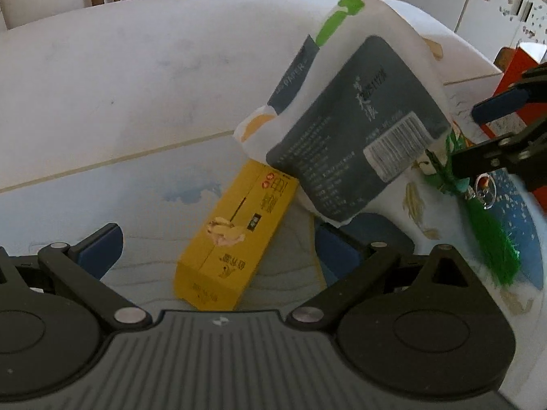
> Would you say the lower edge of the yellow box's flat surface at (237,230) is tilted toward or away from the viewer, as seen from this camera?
toward
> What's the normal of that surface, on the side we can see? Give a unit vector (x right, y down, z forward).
(0.19, -0.54, -0.82)
